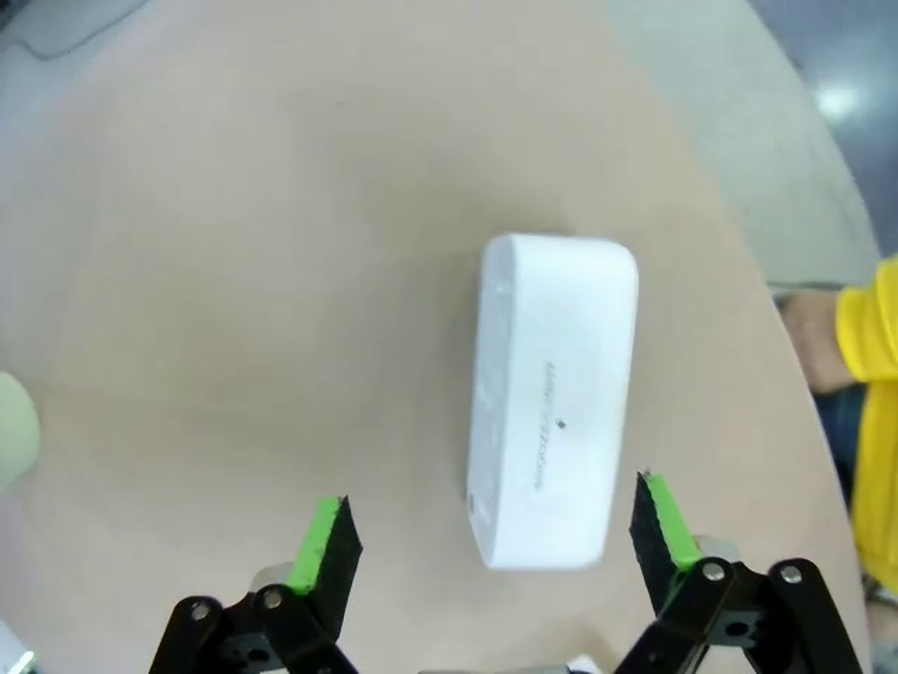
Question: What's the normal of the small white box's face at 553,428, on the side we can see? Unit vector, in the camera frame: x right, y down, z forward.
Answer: [0.07, 0.12, -0.99]

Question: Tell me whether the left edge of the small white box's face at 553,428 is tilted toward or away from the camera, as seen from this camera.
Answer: toward the camera

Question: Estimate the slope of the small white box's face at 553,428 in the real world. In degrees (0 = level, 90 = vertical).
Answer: 1°

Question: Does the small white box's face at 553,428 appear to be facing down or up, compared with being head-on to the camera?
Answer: down

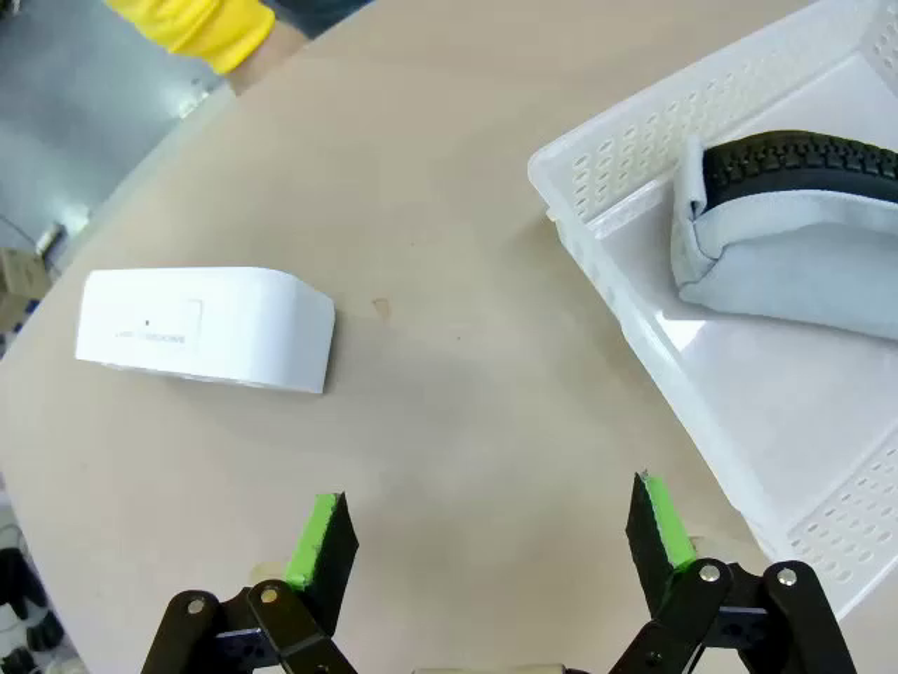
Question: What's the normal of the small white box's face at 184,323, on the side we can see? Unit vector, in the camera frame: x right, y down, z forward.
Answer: [-0.17, -0.12, -0.98]

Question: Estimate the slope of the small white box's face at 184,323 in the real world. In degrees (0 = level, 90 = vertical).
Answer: 3°

